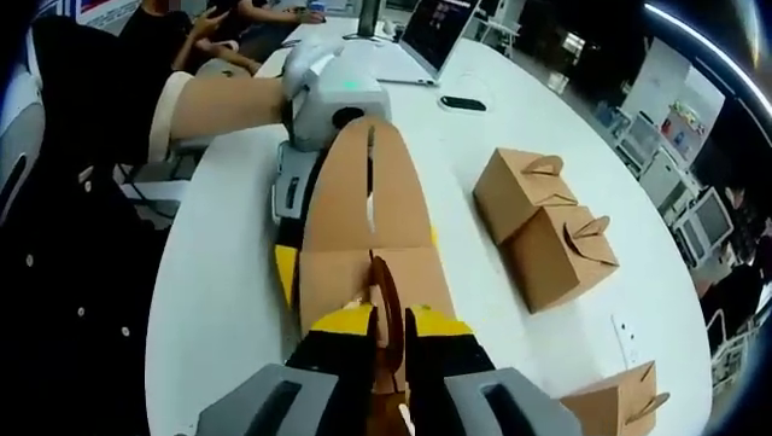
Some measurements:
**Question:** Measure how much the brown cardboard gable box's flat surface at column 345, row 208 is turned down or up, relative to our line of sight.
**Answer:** Down by 10 deg.

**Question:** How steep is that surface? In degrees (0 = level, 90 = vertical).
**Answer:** 48 deg.

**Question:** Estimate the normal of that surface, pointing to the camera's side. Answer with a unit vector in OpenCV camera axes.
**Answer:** [0.25, 0.21, -0.95]

